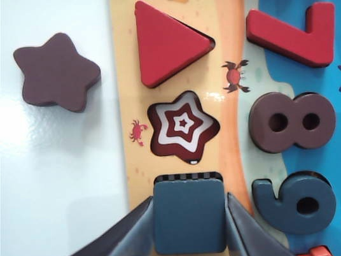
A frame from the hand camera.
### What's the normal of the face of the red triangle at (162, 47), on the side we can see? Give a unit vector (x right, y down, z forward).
(-0.14, 0.05, -0.99)

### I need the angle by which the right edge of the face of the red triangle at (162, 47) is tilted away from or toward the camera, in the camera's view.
Toward by 9°.

